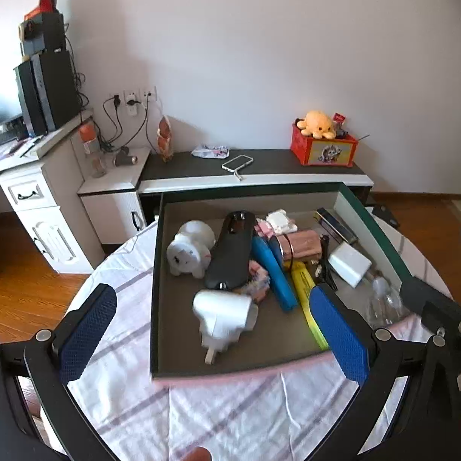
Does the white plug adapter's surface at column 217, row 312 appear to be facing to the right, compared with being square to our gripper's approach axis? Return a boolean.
false
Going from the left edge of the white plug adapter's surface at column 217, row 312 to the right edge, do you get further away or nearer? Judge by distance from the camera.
nearer
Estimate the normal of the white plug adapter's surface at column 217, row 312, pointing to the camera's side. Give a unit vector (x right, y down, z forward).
(-0.42, -0.24, -0.88)
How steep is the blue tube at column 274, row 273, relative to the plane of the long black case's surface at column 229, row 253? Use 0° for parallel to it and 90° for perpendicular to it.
18°
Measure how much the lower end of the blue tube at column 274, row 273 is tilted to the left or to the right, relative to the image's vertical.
right by 29°
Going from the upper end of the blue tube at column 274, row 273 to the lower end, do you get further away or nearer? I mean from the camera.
nearer
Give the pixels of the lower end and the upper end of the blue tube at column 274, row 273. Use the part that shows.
column 294, row 309 and column 254, row 236
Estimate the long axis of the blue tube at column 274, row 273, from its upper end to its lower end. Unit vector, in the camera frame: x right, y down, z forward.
(0.36, 0.70, -0.61)
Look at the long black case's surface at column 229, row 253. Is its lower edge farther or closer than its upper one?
closer
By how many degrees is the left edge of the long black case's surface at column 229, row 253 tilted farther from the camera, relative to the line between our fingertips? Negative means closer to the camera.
10
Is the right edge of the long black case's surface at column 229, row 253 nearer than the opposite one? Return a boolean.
true
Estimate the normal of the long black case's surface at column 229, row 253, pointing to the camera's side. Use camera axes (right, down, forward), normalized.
(-0.11, -0.84, -0.53)
